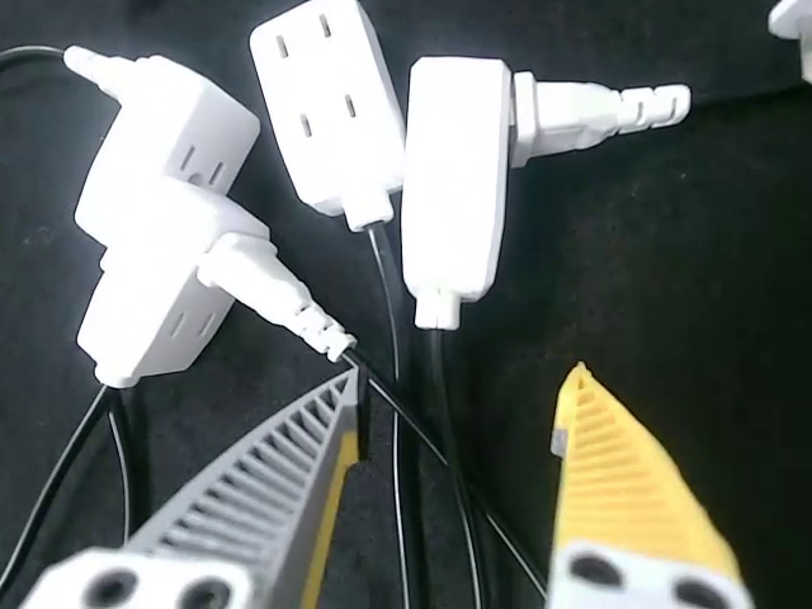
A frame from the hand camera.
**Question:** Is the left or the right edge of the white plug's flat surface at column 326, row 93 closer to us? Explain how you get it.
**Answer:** Normal (right, down, forward): x=-0.22, y=-0.06, z=-0.97
Result: right

